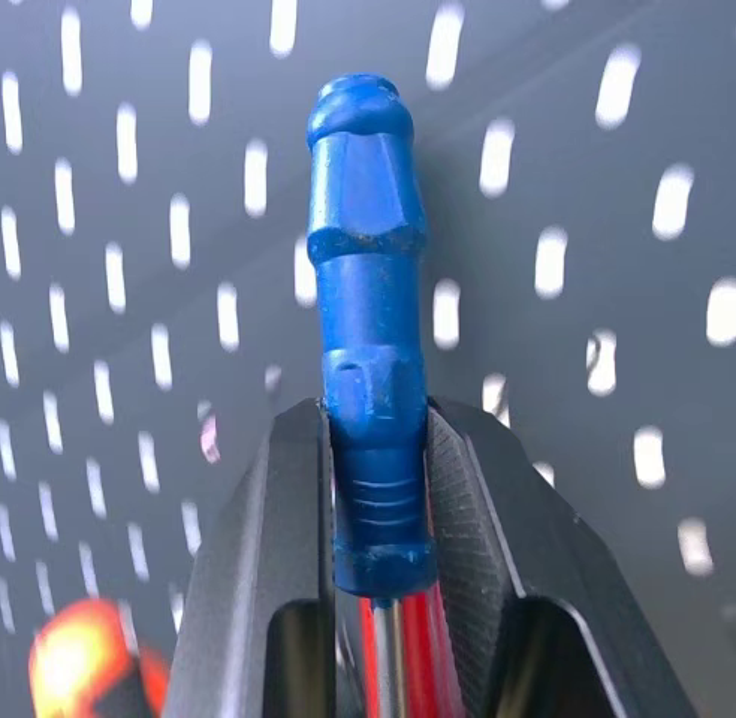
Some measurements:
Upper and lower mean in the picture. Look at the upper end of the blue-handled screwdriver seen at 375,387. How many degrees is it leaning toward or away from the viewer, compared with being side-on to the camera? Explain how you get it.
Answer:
Ends: upper 362,74; lower 386,714
Axis, lower to upper (right, down, forward): x=-0.04, y=-1.00, z=0.01
Result: toward by 3°
